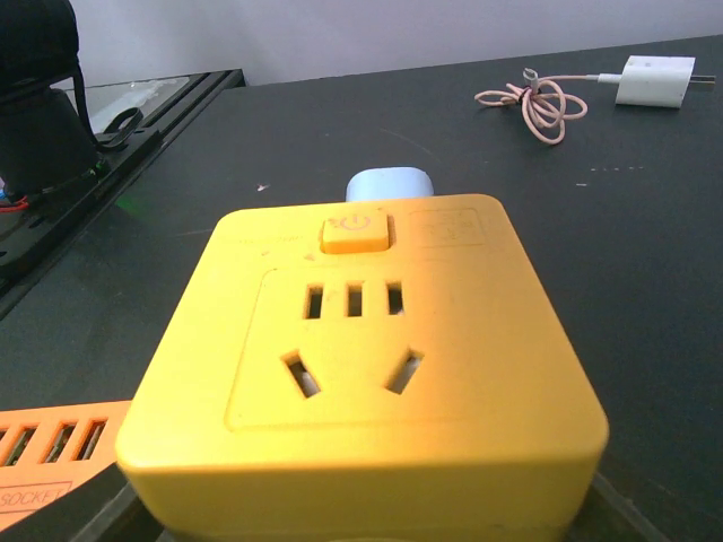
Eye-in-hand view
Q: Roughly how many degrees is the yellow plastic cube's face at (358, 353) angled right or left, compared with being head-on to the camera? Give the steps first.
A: Normal (right, down, forward): (-0.06, -0.75, -0.66)
Result: 5° left.
